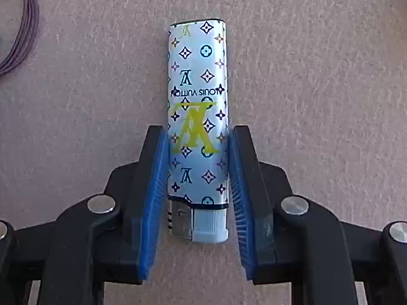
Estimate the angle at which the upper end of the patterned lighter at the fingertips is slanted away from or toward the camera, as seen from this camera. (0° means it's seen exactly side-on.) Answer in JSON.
{"direction": "away", "degrees": 5}

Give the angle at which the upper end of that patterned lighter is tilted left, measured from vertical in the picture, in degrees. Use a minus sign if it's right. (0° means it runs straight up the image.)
1

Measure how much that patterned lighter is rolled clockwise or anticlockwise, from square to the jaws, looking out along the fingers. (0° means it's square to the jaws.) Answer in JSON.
{"direction": "anticlockwise", "degrees": 2}

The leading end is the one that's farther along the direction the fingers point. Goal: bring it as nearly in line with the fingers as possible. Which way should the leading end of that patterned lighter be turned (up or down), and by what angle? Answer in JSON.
{"turn": "down", "degrees": 56}

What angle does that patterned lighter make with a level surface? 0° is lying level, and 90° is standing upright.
4°

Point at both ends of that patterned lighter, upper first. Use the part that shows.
(x=195, y=18) and (x=199, y=242)

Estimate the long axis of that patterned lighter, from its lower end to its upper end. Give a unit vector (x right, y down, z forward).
(-0.02, -1.00, 0.03)

